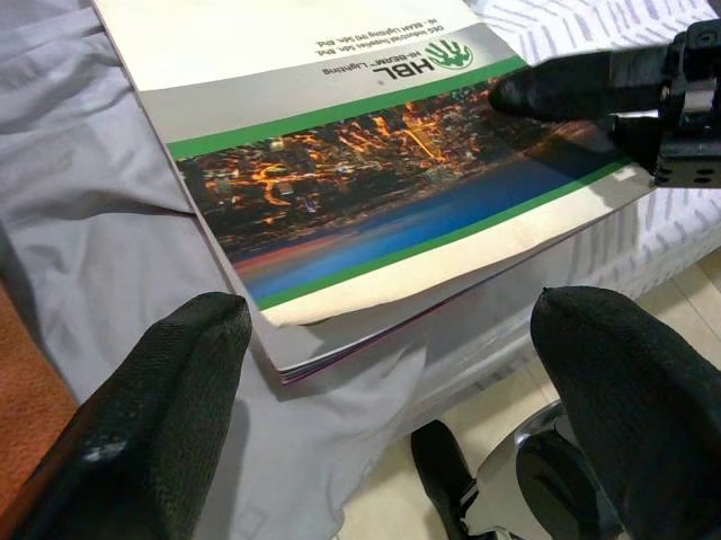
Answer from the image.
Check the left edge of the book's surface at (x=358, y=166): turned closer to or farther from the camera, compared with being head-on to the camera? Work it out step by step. Normal (right, down, forward): [0.17, -0.54, -0.82]
Result: closer
